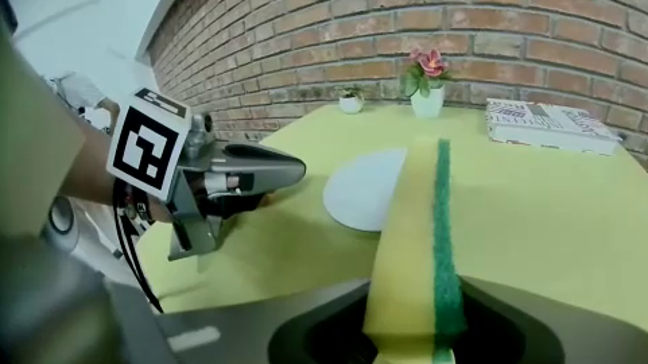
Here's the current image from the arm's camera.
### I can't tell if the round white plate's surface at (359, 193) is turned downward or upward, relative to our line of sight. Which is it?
up

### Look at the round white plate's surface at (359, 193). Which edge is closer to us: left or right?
right

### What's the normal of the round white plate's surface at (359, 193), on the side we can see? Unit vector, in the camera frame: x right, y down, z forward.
(-0.20, -0.80, -0.57)

